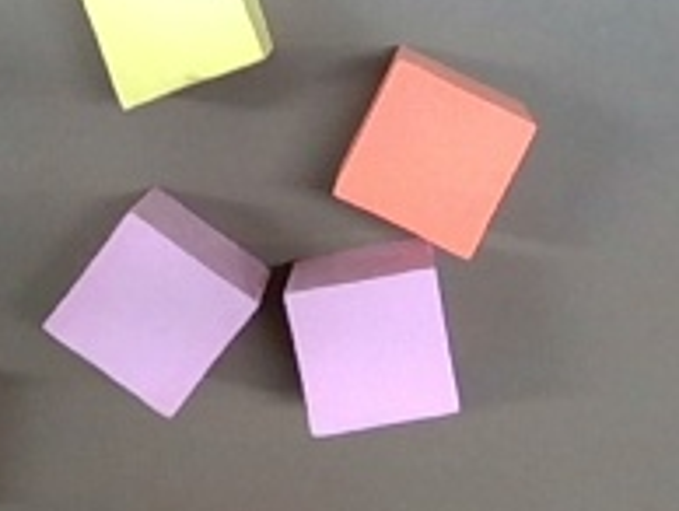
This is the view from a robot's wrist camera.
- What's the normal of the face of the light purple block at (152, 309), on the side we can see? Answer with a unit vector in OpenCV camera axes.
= [-0.05, 0.21, -0.98]
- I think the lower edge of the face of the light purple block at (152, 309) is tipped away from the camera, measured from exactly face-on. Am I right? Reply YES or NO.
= YES
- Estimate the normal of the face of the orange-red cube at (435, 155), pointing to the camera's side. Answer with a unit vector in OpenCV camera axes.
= [-0.11, 0.21, -0.97]
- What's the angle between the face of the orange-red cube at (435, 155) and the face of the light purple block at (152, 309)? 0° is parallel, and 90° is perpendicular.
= 3 deg
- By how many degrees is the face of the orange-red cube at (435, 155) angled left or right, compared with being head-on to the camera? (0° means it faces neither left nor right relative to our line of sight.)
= left by 2 deg
